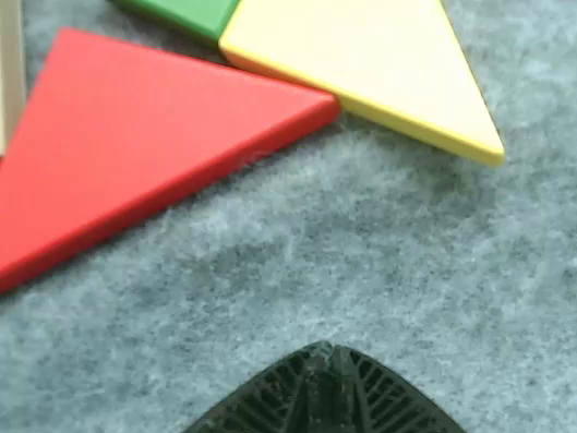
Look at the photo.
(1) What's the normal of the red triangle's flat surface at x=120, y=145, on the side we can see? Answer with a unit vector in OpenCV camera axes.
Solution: x=-0.18, y=-0.12, z=-0.98
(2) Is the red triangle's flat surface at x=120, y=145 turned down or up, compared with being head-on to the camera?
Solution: Up
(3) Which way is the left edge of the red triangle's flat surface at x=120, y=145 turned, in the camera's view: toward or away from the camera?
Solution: Away
